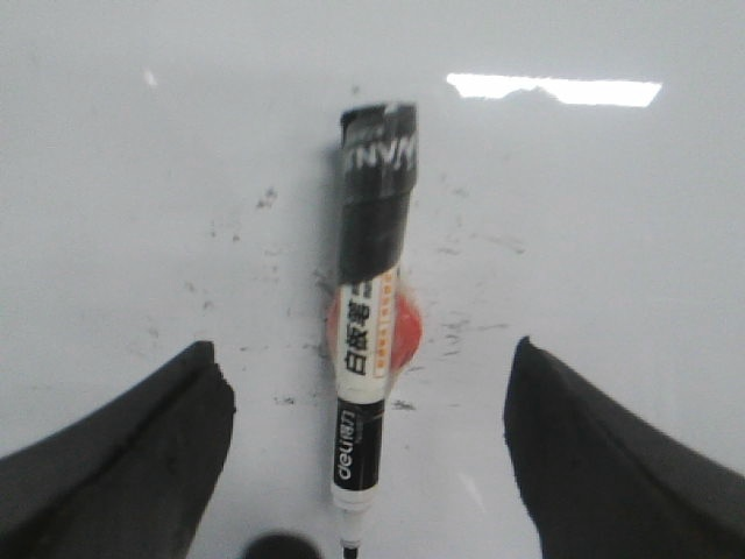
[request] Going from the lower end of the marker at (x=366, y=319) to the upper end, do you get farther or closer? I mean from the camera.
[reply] Closer
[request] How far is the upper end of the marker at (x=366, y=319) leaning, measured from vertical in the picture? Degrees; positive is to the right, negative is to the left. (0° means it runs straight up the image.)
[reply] 4
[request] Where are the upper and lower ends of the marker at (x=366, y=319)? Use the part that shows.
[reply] (x=383, y=103) and (x=348, y=558)
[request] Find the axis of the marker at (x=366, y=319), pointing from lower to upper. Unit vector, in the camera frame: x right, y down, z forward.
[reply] (0.08, -0.95, -0.30)
